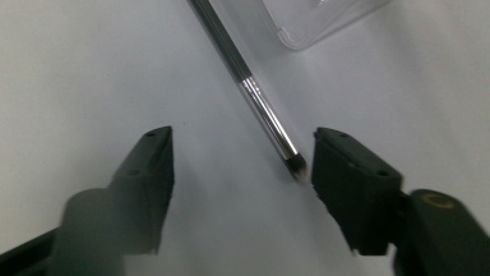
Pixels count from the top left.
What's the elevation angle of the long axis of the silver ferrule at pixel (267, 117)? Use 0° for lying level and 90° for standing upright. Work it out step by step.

Ends: upper (245, 78); lower (290, 157)
Axis, lower to upper (right, down, forward): x=-0.50, y=-0.86, z=-0.06
Up: x=0.07, y=0.07, z=-1.00
Result: 2 deg

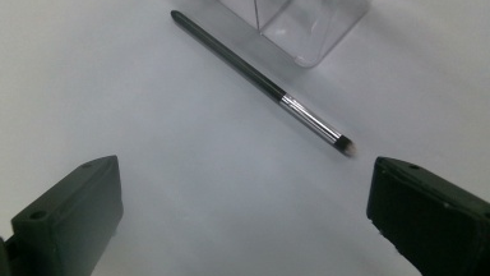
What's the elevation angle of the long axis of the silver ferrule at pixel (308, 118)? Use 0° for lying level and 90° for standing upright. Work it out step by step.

Ends: right (337, 139); left (281, 98)
Axis, left to right (right, down, forward): x=0.75, y=0.63, z=-0.23
Up: x=-0.12, y=-0.18, z=-0.98
Result: 1 deg

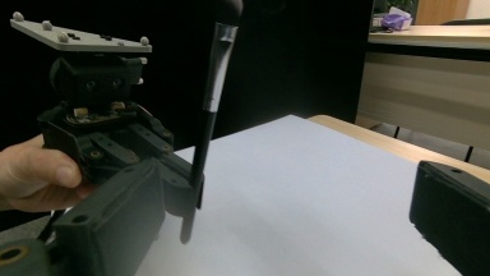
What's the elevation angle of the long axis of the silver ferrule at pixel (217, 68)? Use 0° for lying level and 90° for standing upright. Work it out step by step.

Ends: lower (209, 111); upper (226, 23)
Axis, upper to lower (right, down, forward): x=-0.24, y=0.89, z=0.40
Up: x=-0.10, y=-0.91, z=-0.41
Result: 71 deg

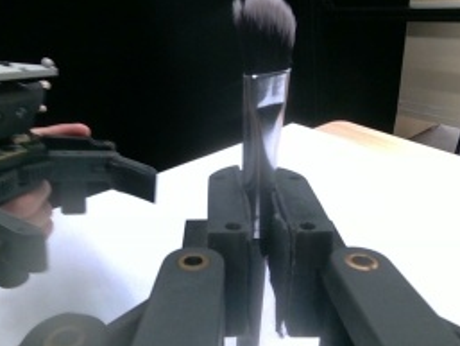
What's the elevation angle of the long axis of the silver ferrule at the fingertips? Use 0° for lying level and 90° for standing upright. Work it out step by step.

Ends: lower (256, 237); upper (269, 69)
Axis, upper to lower (right, down, forward): x=-0.04, y=0.94, z=0.33
Up: x=-0.13, y=-0.89, z=-0.43
Result: 78 deg

